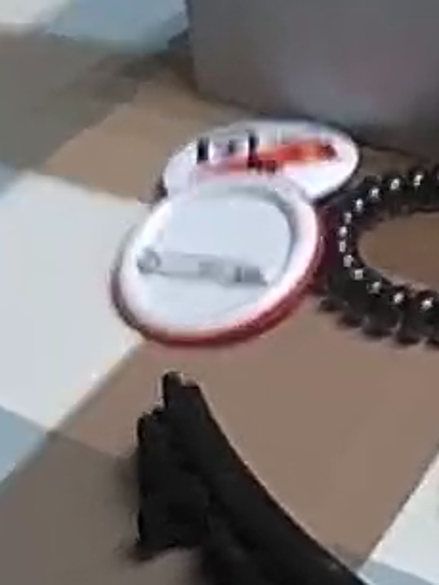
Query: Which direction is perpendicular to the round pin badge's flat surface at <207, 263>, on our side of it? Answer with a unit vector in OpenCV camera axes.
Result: x=-0.30, y=-0.64, z=-0.70
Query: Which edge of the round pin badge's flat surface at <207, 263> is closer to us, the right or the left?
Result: the right edge
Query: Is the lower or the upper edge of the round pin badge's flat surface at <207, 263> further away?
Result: the upper edge
